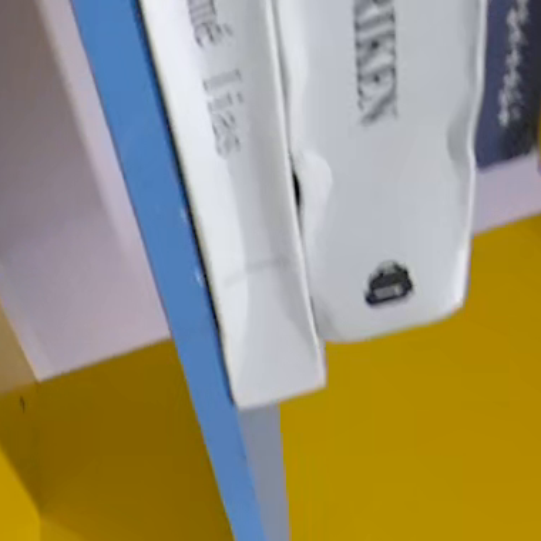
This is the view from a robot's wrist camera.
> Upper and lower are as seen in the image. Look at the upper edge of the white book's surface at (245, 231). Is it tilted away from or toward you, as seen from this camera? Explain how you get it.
Normal (right, down, forward): [0.15, 0.74, -0.65]
Result: Toward me.
